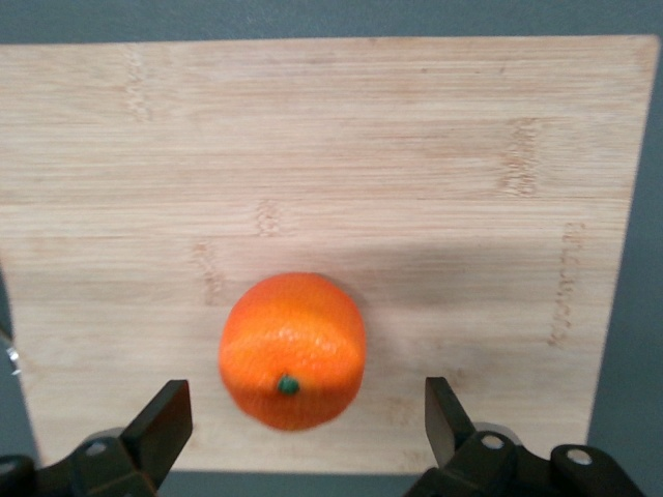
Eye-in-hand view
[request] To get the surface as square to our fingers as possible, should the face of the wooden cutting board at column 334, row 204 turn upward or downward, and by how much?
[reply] Turn it up by 10°.
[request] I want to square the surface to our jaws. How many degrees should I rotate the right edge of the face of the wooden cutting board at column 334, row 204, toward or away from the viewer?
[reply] Turn it away from the viewer by 2°.
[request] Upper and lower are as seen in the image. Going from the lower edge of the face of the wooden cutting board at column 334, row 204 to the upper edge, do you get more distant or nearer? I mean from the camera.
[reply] Nearer.
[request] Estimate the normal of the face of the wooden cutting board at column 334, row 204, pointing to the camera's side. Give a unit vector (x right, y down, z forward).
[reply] (-0.03, 0.25, -0.97)
